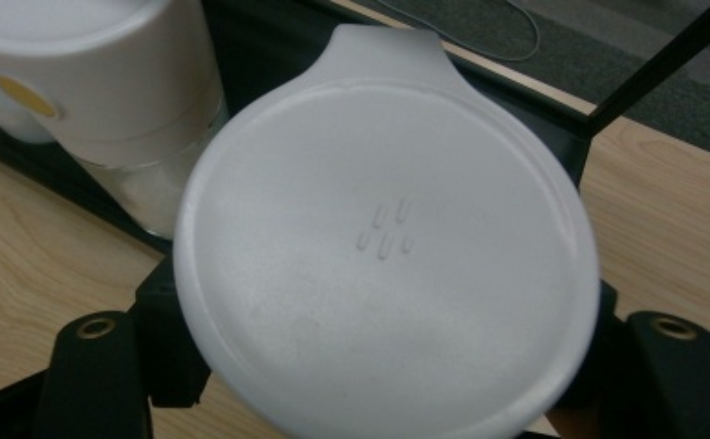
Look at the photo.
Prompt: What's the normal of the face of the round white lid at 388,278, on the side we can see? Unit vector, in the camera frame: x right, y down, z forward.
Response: x=0.09, y=-0.37, z=-0.93

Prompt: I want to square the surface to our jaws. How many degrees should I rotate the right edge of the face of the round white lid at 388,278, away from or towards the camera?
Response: 0 degrees.

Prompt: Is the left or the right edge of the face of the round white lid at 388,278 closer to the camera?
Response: Left.

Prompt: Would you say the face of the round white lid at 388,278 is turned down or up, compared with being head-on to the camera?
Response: Up.

